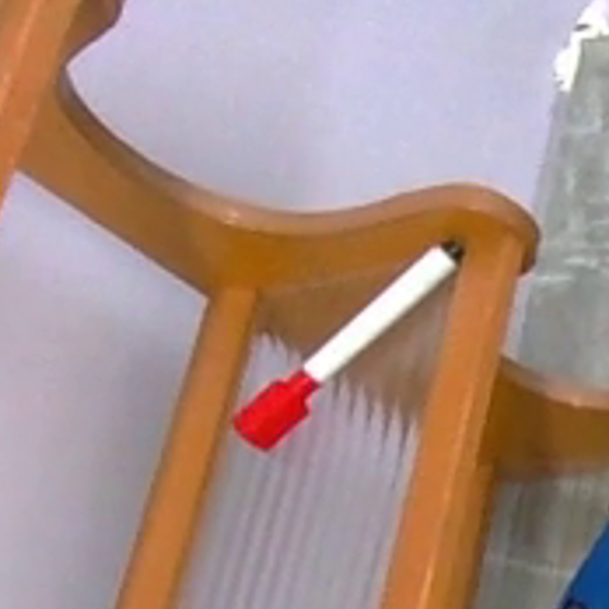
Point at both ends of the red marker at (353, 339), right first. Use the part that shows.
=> (458, 244) and (245, 436)
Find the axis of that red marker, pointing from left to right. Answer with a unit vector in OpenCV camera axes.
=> x=0.69, y=-0.69, z=-0.21
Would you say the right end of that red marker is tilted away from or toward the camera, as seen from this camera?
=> toward the camera
